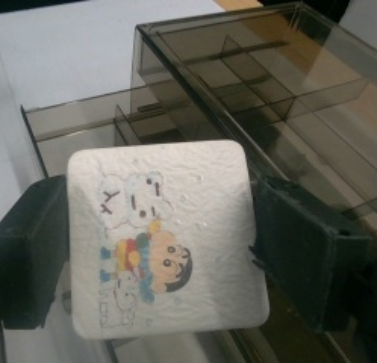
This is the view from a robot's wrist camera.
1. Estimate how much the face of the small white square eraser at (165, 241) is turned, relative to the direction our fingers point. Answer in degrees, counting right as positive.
0
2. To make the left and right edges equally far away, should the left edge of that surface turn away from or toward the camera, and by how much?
Turn it 6° away from the camera.
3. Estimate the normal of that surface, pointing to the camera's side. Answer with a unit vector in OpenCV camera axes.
(0.18, -0.20, -0.96)
